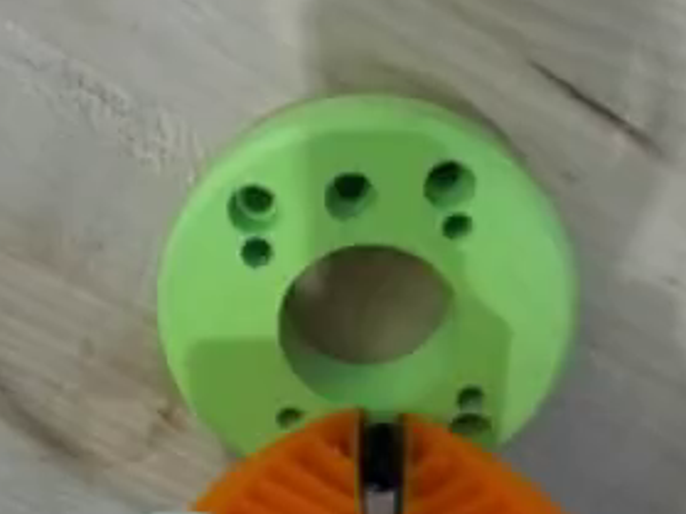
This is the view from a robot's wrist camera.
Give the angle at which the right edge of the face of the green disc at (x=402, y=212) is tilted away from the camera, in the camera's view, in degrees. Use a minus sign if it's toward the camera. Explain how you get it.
Normal (right, down, forward): [-0.01, 0.37, -0.93]
Result: 3
